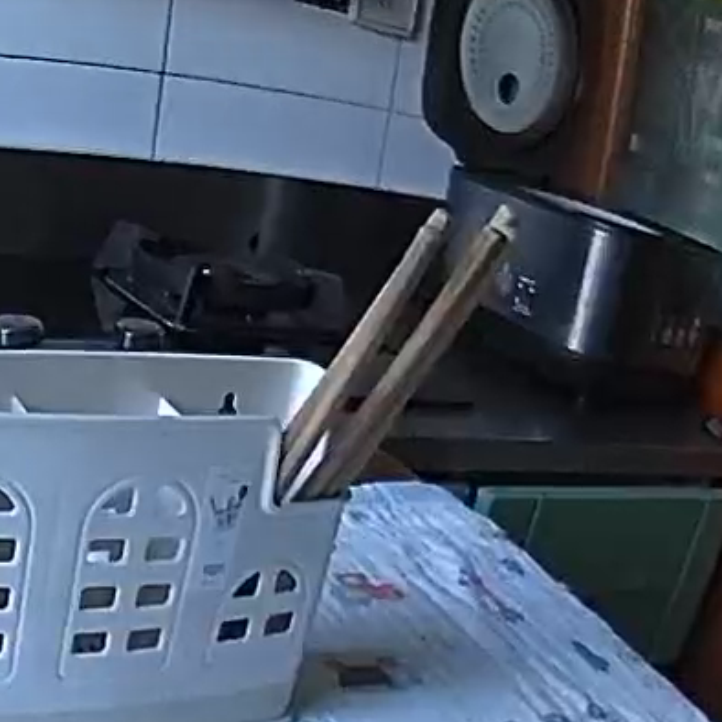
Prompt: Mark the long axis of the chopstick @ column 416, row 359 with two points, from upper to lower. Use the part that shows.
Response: column 510, row 214 and column 316, row 502

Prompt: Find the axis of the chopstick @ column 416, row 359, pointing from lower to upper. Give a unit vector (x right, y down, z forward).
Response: x=0.48, y=-0.71, z=-0.52

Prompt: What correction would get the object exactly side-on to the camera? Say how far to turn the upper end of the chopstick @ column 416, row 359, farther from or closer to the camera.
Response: turn it 31 degrees farther from the camera

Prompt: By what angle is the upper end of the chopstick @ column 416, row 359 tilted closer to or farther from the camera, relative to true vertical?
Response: 18 degrees closer

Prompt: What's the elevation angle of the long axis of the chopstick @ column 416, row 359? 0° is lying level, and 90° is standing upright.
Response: 64 degrees

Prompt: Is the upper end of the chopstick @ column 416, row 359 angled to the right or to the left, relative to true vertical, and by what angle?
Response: 20 degrees right

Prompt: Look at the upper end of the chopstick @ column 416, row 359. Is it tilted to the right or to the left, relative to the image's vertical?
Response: right

